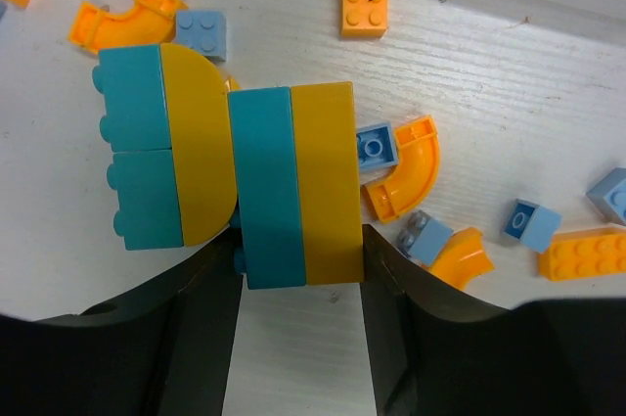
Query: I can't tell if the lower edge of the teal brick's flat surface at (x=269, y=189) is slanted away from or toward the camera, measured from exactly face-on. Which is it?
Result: away
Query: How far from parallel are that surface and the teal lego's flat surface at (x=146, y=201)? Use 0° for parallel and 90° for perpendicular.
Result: 1 deg
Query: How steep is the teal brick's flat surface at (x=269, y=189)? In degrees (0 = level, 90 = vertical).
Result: 0 deg
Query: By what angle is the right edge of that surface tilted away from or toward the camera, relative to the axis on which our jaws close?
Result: 0 deg
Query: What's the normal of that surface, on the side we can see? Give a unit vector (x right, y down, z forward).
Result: [-0.01, 0.19, -0.98]
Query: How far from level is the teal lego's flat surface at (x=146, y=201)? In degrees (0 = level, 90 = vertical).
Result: 1 deg
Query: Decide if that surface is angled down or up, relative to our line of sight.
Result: down
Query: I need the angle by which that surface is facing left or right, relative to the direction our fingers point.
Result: 2 deg left
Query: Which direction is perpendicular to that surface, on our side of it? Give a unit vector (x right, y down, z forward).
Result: [-0.03, 0.20, -0.98]
